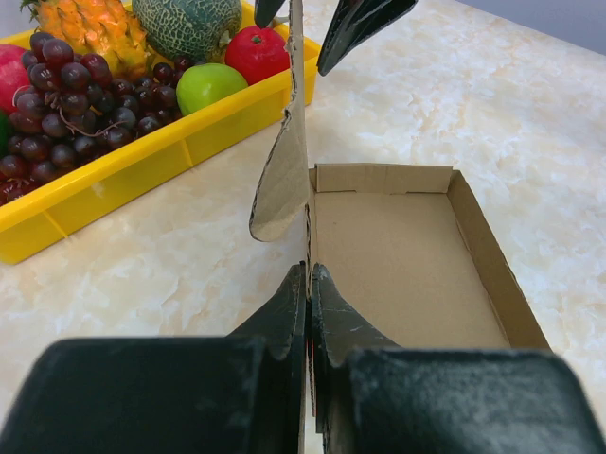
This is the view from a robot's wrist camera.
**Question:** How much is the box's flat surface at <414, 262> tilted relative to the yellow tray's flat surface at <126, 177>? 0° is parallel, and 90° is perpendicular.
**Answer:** 78 deg

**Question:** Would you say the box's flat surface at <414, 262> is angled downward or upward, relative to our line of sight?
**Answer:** up

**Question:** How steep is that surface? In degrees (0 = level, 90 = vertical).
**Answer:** 1 deg

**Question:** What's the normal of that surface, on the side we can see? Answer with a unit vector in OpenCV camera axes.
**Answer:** [0.03, -0.60, -0.80]

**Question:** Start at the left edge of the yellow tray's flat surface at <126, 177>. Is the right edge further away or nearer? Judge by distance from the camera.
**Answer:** further away

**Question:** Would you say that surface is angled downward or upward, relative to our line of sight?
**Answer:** down

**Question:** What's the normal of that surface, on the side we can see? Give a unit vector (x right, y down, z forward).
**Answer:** [0.66, 0.71, -0.25]

